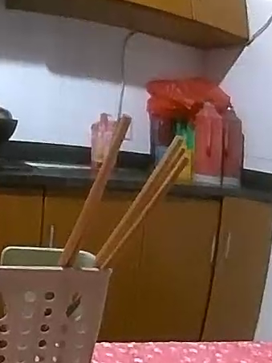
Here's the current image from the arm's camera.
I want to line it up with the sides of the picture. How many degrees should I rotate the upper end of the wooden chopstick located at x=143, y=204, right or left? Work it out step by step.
Ends: upper x=187, y=142; lower x=96, y=266
Result: Turn it left by 36°

